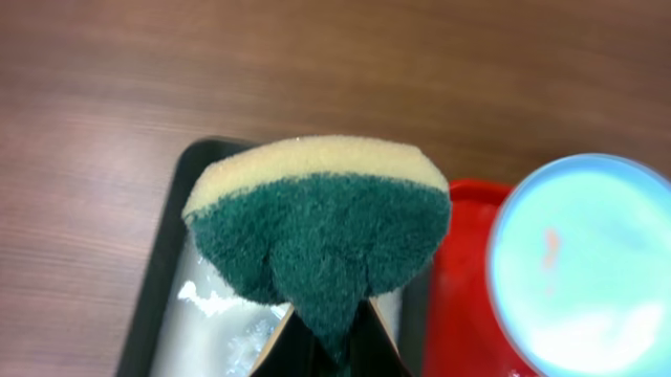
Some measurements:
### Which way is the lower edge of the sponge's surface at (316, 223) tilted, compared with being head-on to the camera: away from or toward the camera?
away

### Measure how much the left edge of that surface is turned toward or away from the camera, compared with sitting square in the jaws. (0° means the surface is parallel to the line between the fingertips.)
4° toward

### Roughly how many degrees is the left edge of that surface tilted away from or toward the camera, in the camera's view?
1° toward

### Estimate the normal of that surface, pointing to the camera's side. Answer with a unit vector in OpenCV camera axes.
x=0.07, y=0.41, z=-0.91

